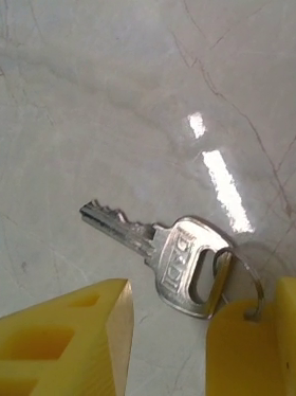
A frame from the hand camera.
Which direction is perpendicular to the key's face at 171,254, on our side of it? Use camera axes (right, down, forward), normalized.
[-0.60, 0.05, -0.80]
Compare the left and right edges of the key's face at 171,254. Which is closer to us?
Right
